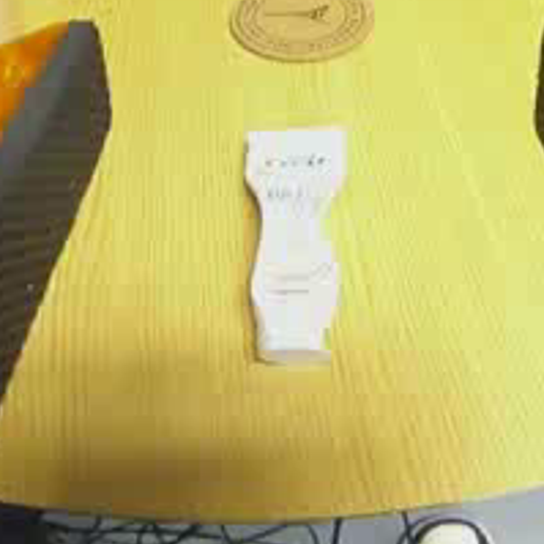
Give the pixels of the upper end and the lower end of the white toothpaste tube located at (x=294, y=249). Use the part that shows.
(x=295, y=127) and (x=293, y=367)

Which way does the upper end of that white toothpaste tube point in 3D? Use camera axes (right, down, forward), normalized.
(0.03, -0.83, 0.56)

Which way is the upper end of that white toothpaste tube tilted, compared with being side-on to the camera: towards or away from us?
away

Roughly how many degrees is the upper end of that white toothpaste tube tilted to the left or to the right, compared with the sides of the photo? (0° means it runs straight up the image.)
right by 1 deg

